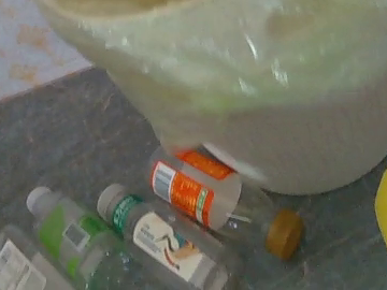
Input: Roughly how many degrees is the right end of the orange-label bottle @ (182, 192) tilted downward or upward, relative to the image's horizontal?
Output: 32 degrees down
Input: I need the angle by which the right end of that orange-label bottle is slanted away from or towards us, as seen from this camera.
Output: 30 degrees towards
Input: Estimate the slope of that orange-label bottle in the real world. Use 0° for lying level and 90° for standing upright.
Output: 3 degrees
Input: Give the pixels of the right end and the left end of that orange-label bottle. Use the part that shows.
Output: (215, 213) and (151, 173)
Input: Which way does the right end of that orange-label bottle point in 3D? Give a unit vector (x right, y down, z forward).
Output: [0.77, 0.38, -0.52]
